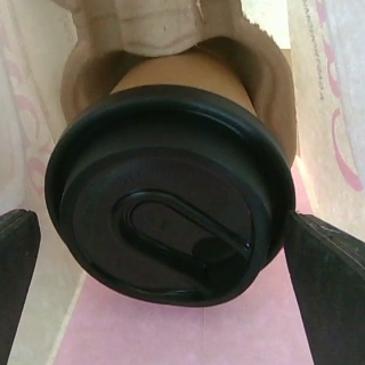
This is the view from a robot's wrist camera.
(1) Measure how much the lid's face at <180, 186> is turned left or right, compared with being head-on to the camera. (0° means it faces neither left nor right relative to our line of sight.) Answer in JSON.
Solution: {"direction": "left", "degrees": 3}
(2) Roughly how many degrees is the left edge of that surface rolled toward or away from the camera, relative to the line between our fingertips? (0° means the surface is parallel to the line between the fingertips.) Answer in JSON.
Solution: {"direction": "away", "degrees": 5}
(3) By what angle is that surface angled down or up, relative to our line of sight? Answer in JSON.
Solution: {"direction": "down", "degrees": 34}
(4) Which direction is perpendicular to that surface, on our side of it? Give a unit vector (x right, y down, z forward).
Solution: [-0.04, 0.55, -0.84]
